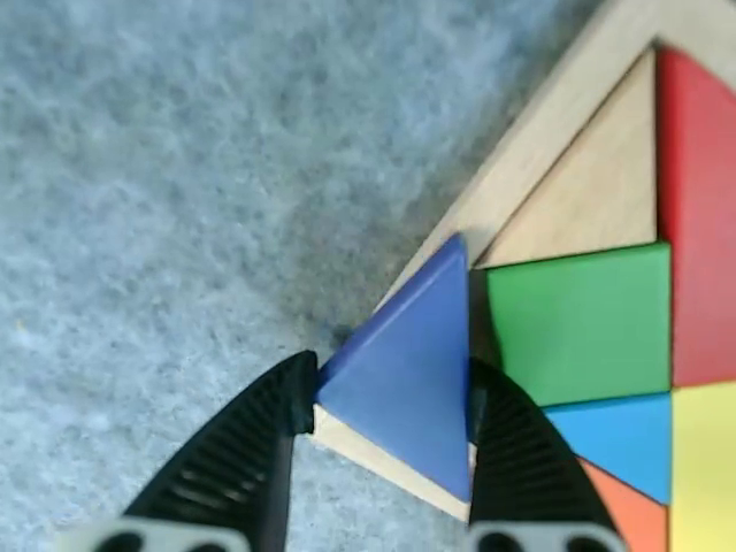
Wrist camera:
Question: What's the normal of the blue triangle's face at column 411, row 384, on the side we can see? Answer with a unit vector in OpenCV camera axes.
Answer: (-0.10, 0.41, -0.91)

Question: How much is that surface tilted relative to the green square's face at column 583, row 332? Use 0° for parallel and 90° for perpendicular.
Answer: 1°.

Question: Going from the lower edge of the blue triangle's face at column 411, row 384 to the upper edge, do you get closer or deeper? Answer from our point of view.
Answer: Closer.

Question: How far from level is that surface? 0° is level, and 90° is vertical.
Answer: 2°.

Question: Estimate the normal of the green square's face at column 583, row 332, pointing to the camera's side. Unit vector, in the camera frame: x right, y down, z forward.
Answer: (-0.08, 0.41, -0.91)

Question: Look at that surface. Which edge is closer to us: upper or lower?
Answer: The upper edge.

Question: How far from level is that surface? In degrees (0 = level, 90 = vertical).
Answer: 1°.

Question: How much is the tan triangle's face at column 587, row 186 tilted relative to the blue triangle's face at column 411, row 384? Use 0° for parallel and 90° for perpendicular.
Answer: 2°.

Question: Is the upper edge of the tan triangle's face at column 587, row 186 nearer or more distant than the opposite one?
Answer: Nearer.

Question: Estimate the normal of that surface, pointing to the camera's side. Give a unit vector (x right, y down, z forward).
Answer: (-0.14, 0.40, -0.91)

